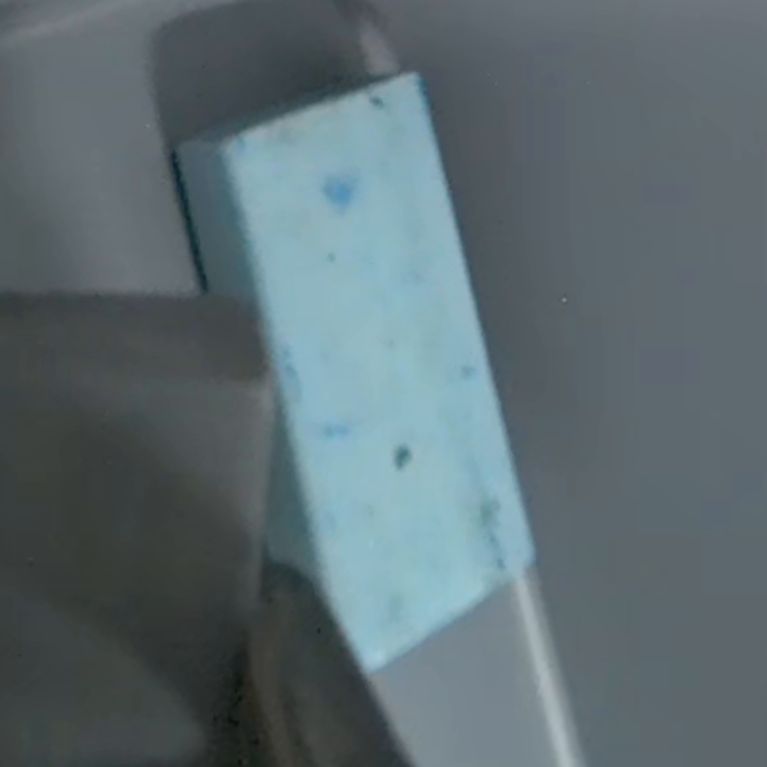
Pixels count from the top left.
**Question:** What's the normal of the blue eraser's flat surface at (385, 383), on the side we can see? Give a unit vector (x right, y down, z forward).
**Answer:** [0.69, 0.10, -0.72]

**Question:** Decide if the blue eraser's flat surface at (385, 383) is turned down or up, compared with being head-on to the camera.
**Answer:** down

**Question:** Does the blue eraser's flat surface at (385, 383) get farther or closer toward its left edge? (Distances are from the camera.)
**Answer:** closer

